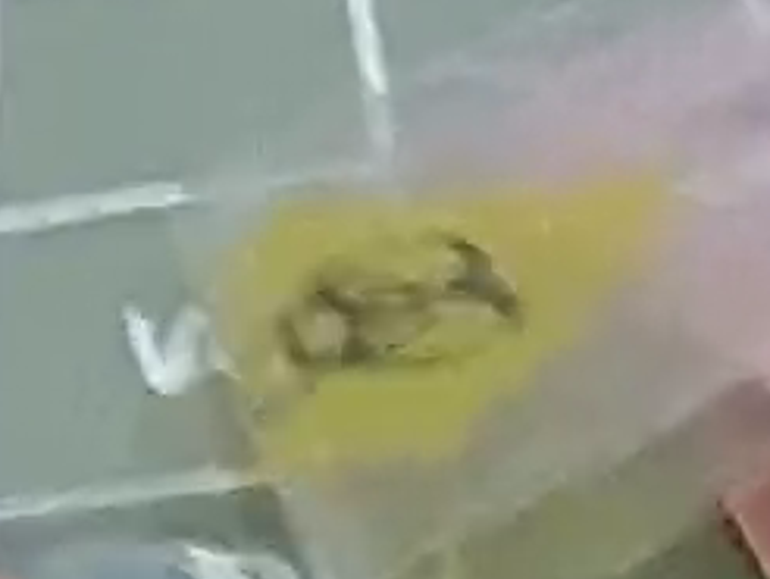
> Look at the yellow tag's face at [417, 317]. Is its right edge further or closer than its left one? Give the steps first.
Normal (right, down, forward): x=-0.44, y=-0.78, z=-0.44
Result: Closer.
